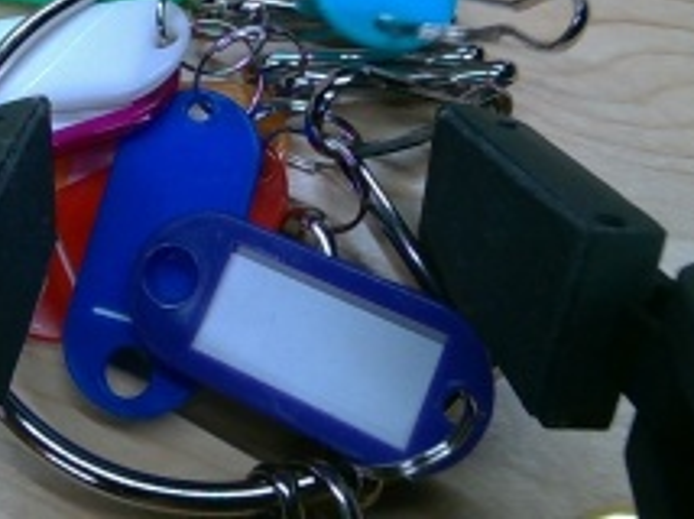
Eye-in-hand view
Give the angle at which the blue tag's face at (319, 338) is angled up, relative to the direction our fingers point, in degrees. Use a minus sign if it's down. 40
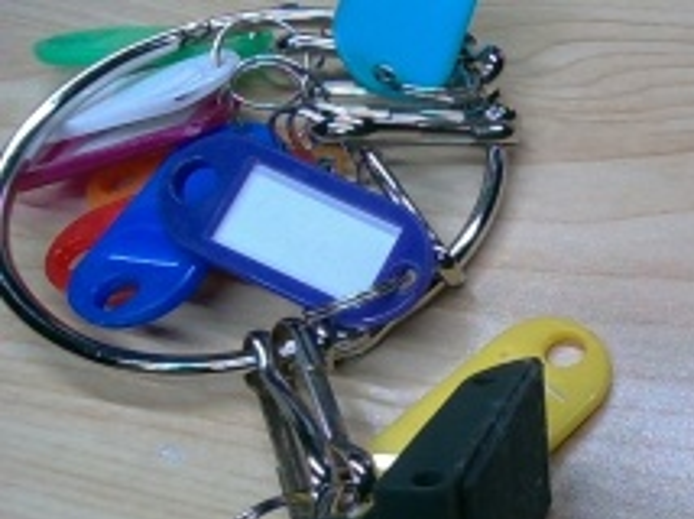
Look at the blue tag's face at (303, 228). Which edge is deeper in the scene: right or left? The left edge
